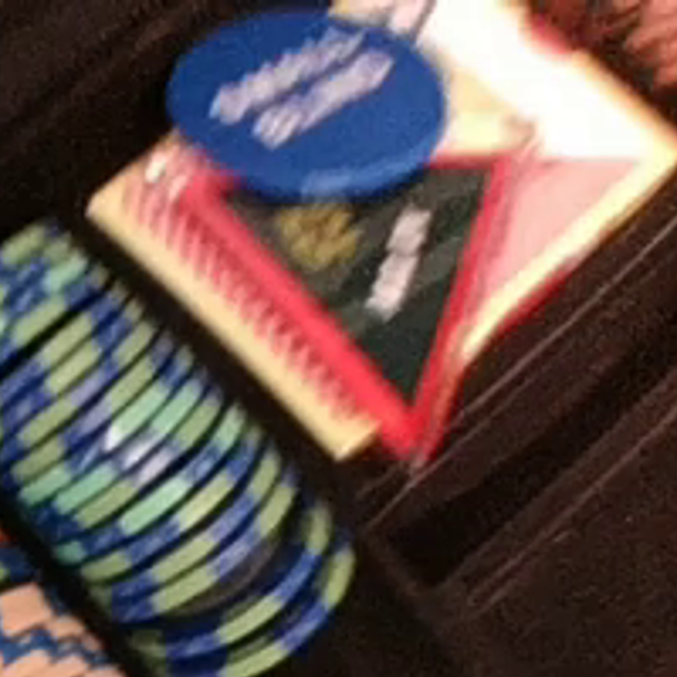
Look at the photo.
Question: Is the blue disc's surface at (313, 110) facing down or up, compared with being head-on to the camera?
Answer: up

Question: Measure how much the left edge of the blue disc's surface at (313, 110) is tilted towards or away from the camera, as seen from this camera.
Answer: 0°

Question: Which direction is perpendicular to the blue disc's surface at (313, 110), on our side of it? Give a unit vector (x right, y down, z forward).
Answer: x=0.04, y=-0.59, z=-0.80

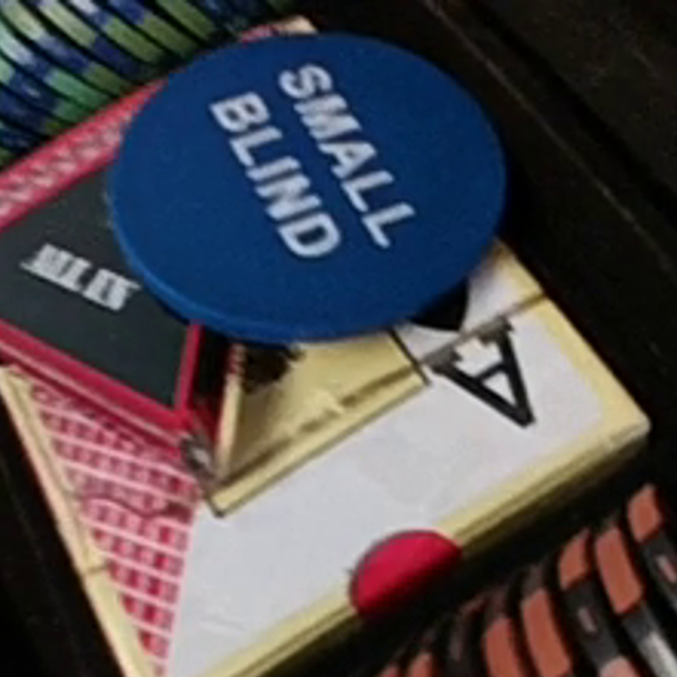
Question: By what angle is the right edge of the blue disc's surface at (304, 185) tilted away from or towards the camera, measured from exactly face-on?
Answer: 0°

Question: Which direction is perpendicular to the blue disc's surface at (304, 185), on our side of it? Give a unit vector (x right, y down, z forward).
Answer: x=0.02, y=-0.49, z=-0.87

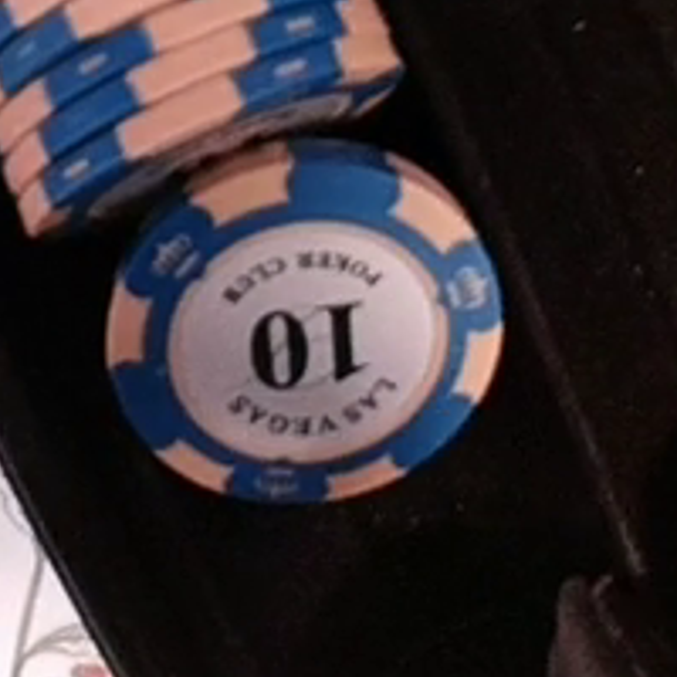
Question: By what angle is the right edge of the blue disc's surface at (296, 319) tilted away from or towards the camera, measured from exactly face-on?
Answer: 5° away

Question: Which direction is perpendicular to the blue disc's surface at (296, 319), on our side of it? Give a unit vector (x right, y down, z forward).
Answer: x=0.12, y=0.43, z=-0.89

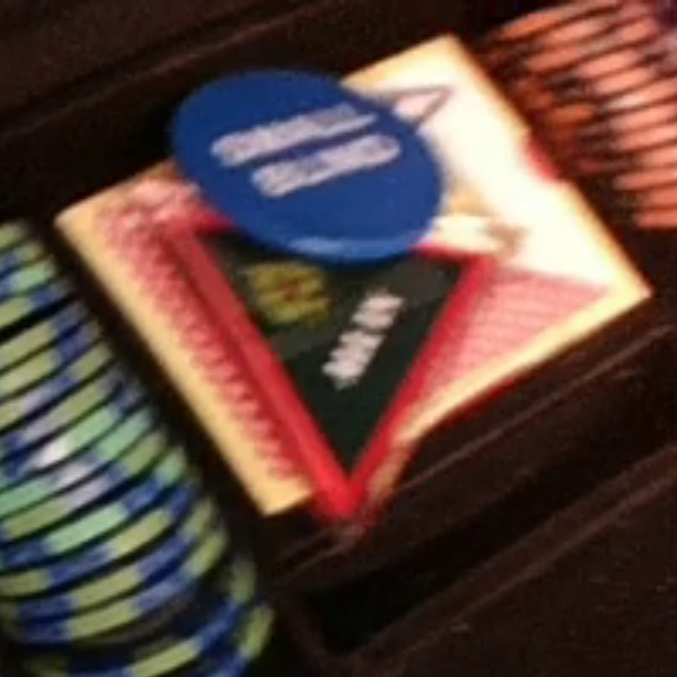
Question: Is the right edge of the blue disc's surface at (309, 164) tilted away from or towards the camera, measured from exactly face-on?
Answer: away

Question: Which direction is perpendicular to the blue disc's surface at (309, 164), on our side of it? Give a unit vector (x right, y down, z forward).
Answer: x=0.28, y=-0.61, z=-0.74

